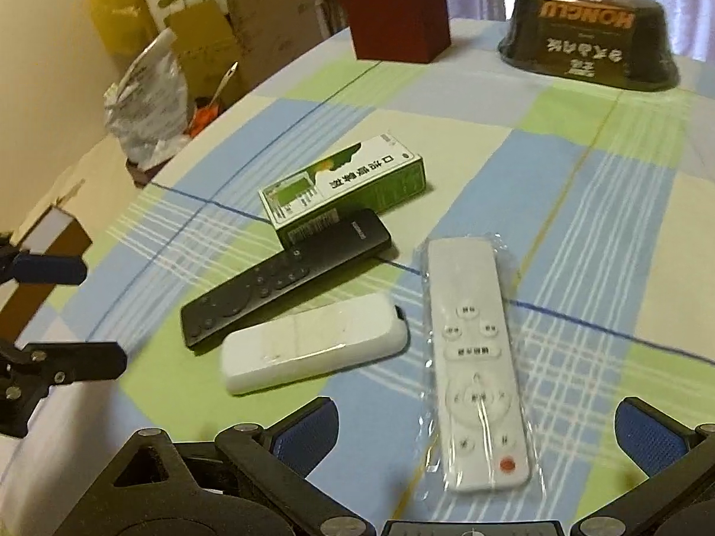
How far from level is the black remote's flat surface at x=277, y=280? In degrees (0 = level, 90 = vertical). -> 1°
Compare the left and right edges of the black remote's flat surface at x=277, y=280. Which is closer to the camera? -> Right
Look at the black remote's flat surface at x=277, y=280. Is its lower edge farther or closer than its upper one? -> Closer
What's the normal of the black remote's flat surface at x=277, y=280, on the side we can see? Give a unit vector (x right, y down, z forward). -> (-0.25, -0.63, -0.73)
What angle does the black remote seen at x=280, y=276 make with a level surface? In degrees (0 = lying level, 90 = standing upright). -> 0°
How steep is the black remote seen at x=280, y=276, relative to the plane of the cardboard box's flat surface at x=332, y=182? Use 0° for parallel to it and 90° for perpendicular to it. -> 0°
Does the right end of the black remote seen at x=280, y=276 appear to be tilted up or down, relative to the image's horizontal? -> Up
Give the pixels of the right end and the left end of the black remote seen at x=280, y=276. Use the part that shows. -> x=384, y=223 and x=179, y=333
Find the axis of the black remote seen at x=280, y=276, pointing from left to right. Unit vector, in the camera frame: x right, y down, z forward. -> (0.89, -0.45, 0.09)
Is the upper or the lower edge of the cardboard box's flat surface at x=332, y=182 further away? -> Upper
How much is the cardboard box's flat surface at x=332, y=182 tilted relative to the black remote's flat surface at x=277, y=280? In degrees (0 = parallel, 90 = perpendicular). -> 1°
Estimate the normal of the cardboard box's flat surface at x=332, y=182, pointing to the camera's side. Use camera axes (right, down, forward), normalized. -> (-0.25, -0.64, -0.72)
